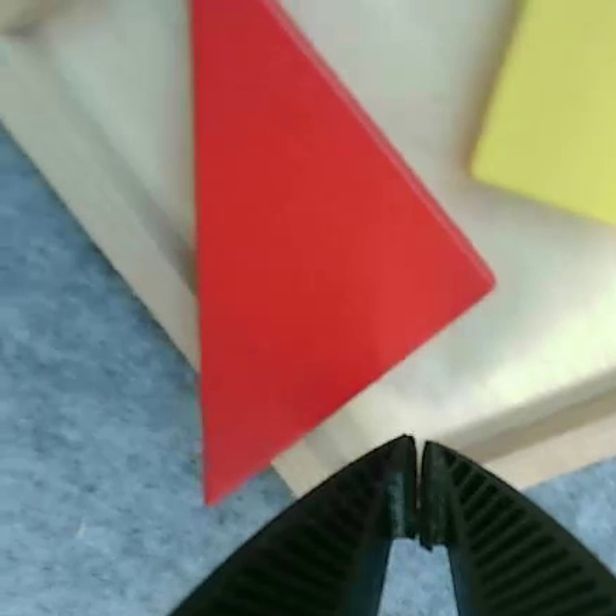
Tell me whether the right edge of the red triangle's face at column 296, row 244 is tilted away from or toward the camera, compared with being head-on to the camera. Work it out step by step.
Normal (right, down, forward): (-0.26, 0.37, -0.89)
Result: toward
